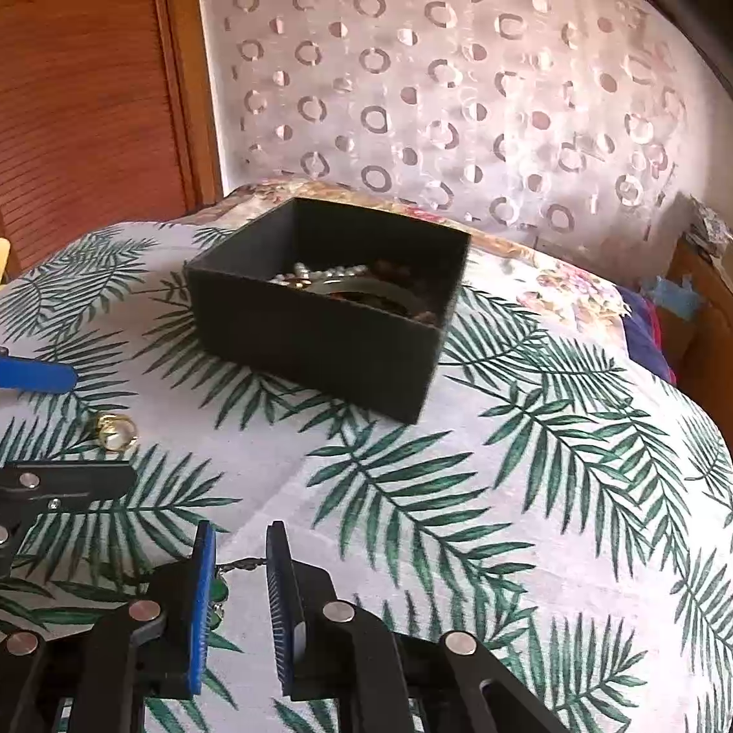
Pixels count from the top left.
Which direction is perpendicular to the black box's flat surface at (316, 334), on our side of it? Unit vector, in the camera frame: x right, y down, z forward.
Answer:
[-0.34, 0.59, -0.73]
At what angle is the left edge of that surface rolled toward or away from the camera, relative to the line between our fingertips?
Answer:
Away by 32°
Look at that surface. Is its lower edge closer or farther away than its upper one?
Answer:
Farther away
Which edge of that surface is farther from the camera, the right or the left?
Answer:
Left
